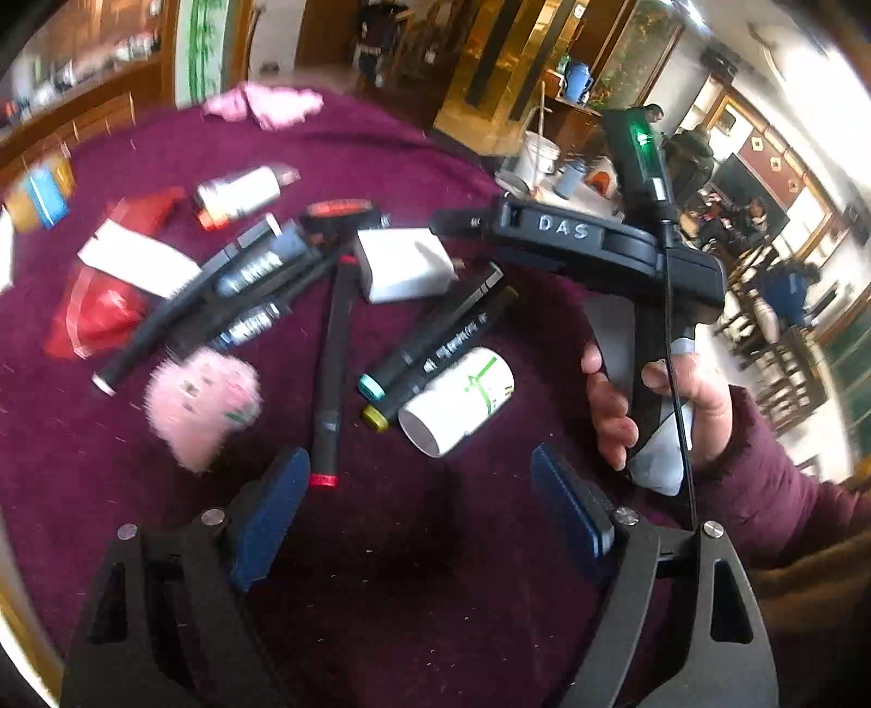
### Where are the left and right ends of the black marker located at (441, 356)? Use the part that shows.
(367, 423) and (514, 289)

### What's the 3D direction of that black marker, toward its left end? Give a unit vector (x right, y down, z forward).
(-0.61, 0.55, -0.57)

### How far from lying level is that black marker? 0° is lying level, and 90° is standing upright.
0°

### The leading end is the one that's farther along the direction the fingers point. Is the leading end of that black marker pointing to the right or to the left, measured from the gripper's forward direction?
To the right

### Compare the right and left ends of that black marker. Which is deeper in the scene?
The right end

